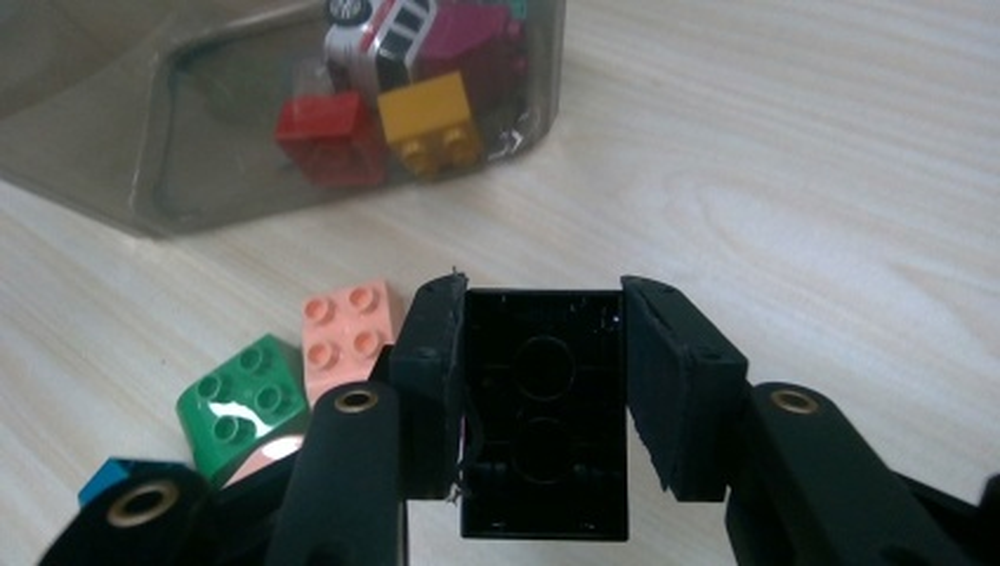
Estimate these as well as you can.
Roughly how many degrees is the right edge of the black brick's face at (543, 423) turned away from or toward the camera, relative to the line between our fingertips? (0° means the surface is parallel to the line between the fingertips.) 3° toward the camera.
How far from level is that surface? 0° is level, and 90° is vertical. 15°.
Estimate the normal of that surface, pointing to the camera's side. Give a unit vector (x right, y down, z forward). (-0.05, -0.13, -0.99)
